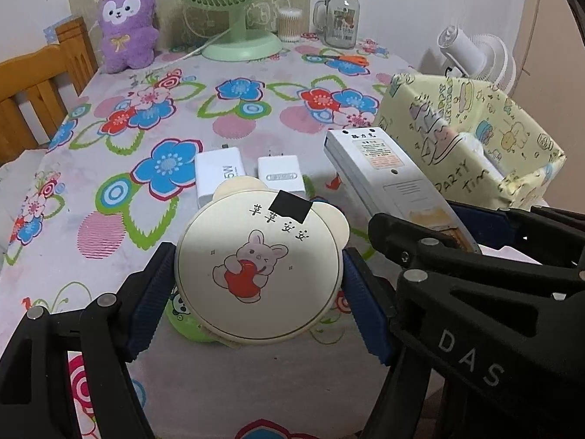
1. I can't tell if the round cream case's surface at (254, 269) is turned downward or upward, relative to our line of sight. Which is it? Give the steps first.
Normal (right, down, forward): (0.12, -0.48, -0.87)
Result: Up
